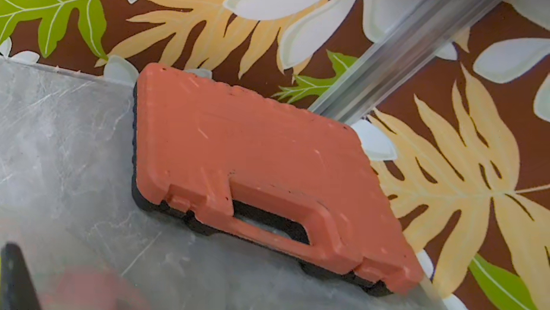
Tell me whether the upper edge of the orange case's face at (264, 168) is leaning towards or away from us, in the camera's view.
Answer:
Away.
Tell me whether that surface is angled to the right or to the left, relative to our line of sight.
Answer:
Right.
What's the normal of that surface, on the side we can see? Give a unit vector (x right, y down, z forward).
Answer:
x=0.54, y=-0.59, z=-0.60
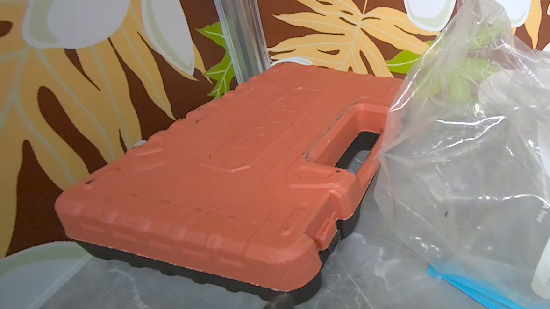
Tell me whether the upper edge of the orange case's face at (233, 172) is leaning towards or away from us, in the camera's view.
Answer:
Away.
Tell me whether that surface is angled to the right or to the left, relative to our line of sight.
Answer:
Left.
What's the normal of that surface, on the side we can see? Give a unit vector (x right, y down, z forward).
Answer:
x=-0.21, y=-0.80, z=-0.56
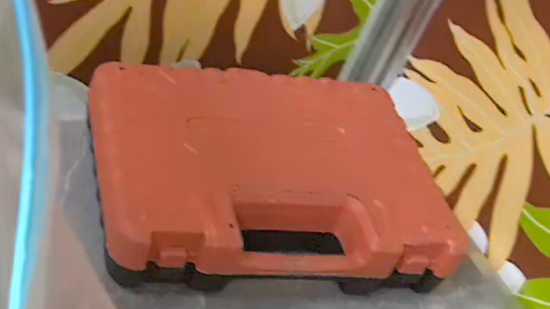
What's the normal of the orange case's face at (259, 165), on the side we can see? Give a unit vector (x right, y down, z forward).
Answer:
x=0.33, y=-0.74, z=-0.59
